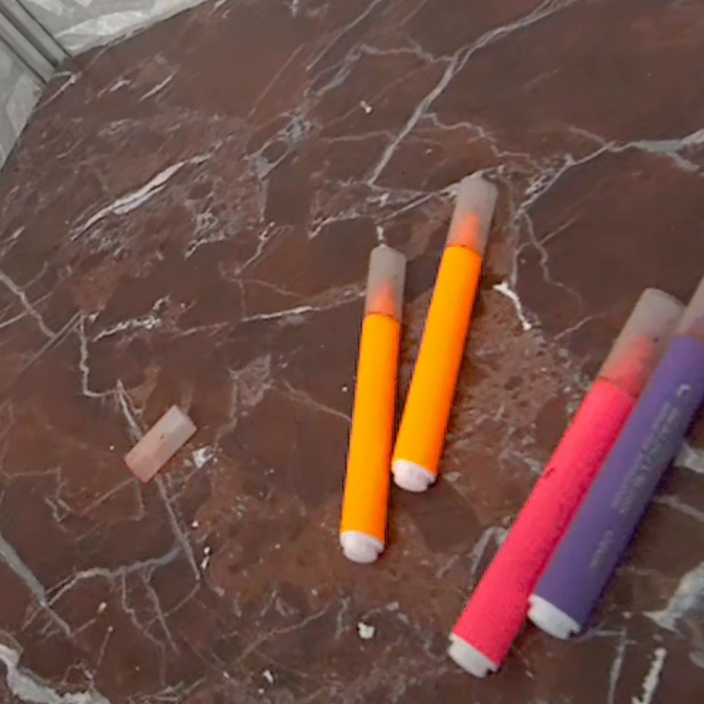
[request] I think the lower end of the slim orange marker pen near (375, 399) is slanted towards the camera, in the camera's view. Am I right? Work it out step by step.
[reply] Ends: lower (359, 562); upper (389, 244)
Axis, upper to lower (right, down, forward): (-0.11, 0.82, -0.57)
Result: yes
